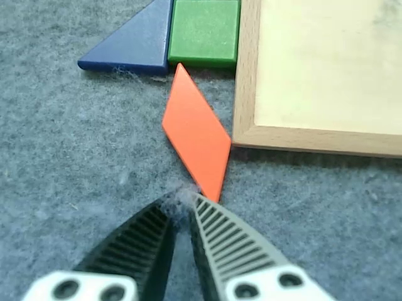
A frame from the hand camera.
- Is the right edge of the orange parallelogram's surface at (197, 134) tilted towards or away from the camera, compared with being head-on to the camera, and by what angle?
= 4° towards.
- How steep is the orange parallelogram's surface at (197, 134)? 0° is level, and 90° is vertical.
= 1°.
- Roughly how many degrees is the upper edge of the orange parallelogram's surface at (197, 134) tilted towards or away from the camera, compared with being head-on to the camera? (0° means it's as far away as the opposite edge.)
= 13° away.
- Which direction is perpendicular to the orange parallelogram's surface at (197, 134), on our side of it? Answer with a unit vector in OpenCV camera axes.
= x=-0.05, y=-0.16, z=-0.99
